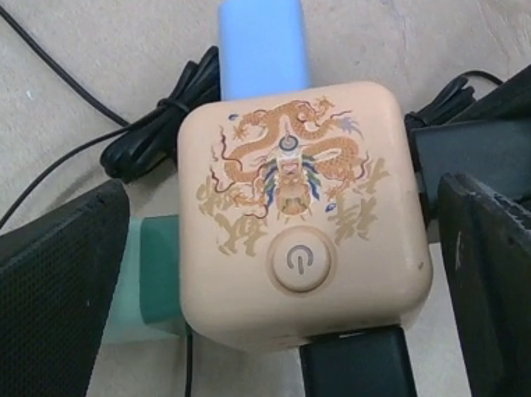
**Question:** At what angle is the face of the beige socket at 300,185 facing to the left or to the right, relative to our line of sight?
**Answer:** 6 degrees left

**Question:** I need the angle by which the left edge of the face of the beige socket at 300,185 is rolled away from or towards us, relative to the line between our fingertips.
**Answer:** 4 degrees away

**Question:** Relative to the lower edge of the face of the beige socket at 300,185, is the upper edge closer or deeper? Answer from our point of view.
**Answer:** deeper

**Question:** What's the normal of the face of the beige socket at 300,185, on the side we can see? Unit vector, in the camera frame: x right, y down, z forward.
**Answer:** x=-0.15, y=-0.26, z=-0.95

